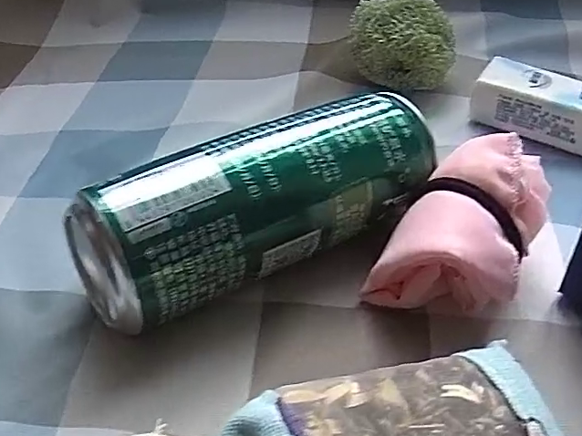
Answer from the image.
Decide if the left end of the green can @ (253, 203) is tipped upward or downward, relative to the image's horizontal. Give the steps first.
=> Ends: left (80, 284); right (429, 131)
Result: down
